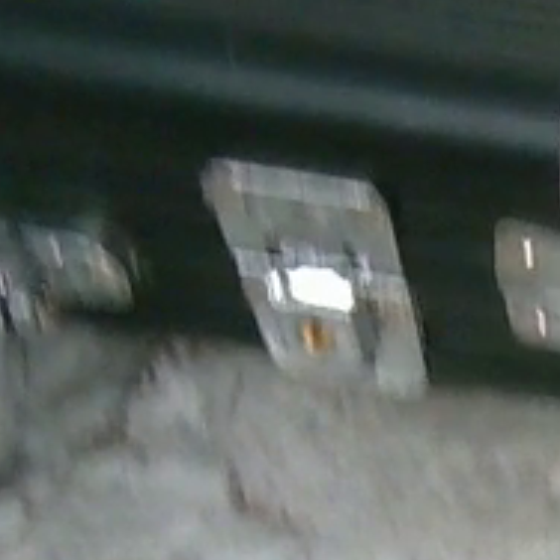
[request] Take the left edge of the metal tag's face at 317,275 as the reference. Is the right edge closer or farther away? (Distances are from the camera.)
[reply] Closer
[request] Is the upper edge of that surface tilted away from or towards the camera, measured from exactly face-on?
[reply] Towards the camera
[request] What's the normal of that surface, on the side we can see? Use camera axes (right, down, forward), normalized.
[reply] x=-0.39, y=0.65, z=-0.66
